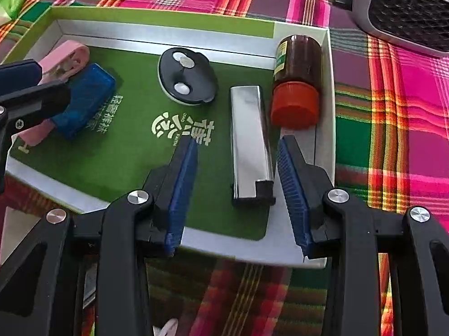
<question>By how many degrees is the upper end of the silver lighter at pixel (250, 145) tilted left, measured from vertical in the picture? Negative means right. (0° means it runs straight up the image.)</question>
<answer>4</answer>
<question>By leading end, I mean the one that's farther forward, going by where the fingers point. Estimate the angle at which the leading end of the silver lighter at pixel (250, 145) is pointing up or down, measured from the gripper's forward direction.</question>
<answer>up by 34°</answer>
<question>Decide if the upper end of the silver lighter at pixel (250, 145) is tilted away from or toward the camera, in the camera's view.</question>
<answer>away</answer>
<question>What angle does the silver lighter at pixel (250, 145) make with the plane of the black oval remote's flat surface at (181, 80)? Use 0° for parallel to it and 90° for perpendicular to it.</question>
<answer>1°</answer>
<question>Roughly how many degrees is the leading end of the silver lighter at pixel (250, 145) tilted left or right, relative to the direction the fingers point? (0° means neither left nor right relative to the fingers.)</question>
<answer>left by 2°</answer>
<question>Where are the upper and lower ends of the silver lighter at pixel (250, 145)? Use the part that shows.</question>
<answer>(246, 85) and (254, 206)</answer>
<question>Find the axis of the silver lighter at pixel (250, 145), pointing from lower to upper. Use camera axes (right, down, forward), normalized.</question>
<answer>[-0.01, -0.93, 0.38]</answer>
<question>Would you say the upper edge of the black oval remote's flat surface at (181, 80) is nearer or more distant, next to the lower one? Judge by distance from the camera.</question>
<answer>more distant</answer>
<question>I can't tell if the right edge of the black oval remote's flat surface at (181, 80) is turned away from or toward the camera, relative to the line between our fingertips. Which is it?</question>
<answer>away</answer>
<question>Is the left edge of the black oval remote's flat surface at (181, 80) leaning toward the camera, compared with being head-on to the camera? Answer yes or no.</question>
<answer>yes</answer>
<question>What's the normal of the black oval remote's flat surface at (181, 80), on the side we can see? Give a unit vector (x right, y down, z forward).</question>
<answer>[0.36, -0.34, -0.87]</answer>
